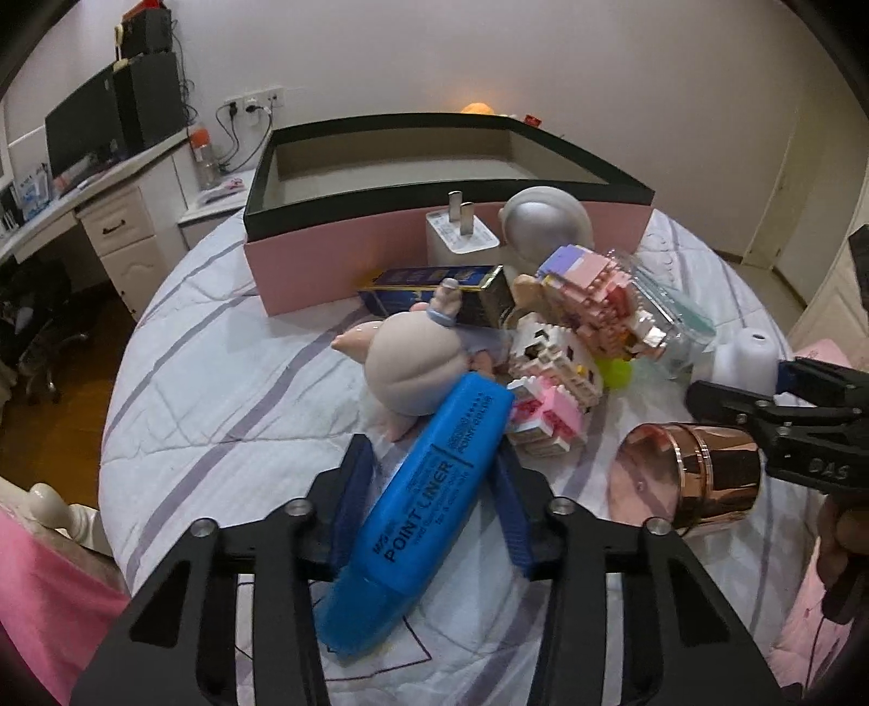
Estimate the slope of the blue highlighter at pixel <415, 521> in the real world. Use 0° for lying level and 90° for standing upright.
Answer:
5 degrees
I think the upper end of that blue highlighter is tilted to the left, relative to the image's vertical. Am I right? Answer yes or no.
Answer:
No
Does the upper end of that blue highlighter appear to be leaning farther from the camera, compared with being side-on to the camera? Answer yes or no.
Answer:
Yes
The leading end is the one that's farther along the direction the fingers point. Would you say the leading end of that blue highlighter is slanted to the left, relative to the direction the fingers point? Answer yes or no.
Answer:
No
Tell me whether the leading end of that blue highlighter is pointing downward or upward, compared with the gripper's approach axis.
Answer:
Up
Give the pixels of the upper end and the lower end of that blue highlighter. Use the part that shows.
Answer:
<489, 379> and <334, 653>
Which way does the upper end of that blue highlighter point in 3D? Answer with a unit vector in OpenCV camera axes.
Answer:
x=0.45, y=-0.71, z=0.55
